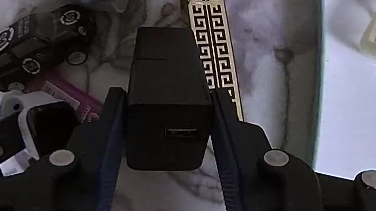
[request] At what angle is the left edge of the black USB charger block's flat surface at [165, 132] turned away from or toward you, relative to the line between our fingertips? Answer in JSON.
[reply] {"direction": "toward", "degrees": 4}
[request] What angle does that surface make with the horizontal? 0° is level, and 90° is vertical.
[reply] 55°
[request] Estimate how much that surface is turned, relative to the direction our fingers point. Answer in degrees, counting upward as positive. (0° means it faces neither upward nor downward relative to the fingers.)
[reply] -14
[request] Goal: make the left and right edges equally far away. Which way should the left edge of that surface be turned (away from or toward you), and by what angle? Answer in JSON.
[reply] {"turn": "away", "degrees": 6}
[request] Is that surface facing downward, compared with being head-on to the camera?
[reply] yes
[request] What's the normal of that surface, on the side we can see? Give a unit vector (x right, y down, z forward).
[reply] x=0.12, y=0.72, z=-0.69
